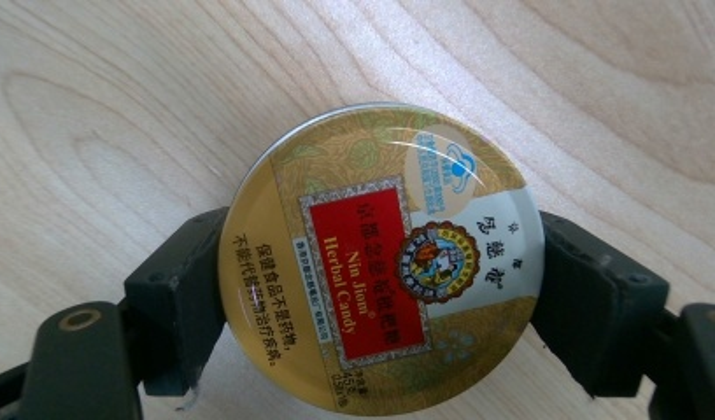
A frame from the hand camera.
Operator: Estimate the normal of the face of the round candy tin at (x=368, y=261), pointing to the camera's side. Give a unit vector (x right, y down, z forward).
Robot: x=0.08, y=0.23, z=-0.97
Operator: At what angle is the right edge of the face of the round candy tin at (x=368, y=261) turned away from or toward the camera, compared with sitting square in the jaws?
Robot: away by 2 deg
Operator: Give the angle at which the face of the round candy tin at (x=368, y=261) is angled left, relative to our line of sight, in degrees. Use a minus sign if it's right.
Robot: -7
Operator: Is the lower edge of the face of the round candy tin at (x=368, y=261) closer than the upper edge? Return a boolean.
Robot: false
